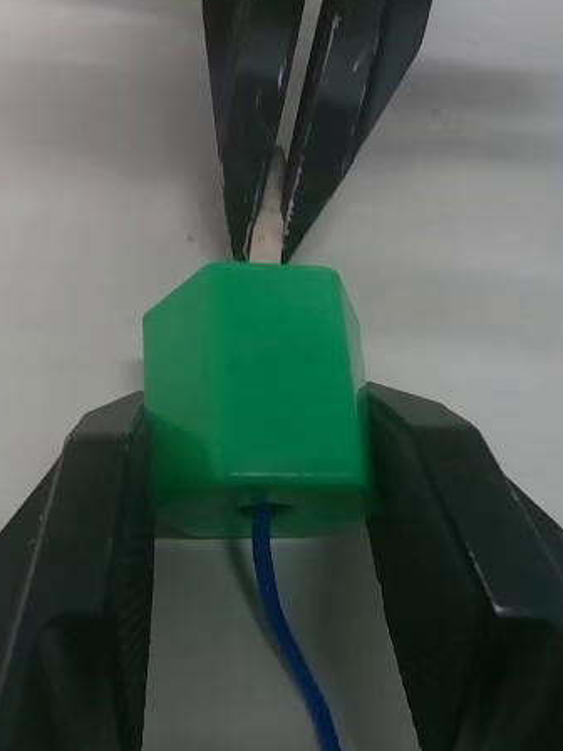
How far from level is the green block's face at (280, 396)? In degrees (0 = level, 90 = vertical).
5°
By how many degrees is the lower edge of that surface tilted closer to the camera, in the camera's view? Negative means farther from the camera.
22
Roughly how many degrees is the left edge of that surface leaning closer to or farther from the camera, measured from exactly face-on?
13° closer to the camera
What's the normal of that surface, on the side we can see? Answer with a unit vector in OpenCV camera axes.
x=0.21, y=-0.40, z=-0.89
